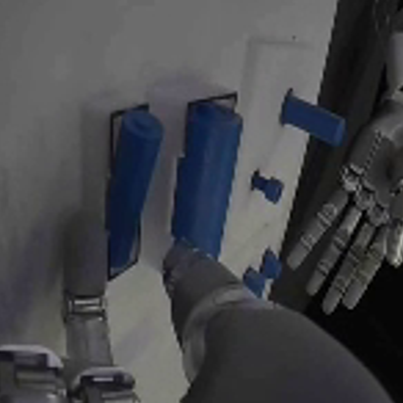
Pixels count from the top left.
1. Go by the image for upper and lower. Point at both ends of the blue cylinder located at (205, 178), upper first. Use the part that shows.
(218, 104) and (193, 250)
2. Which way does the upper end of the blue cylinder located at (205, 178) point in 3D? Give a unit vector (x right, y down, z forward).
(0.20, -0.90, -0.38)
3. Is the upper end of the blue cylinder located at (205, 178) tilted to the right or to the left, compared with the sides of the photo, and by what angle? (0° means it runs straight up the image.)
10 degrees to the right.
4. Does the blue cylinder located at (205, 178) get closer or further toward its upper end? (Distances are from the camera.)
Closer.
